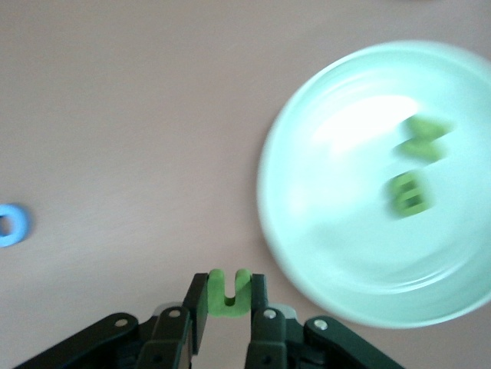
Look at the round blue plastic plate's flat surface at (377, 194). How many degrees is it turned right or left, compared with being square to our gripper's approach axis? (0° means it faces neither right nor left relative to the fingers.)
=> 1° left
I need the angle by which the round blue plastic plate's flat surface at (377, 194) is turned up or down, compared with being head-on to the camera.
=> 0°
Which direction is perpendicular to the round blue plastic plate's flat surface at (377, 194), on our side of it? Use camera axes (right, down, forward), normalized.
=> x=-0.03, y=-0.03, z=-1.00
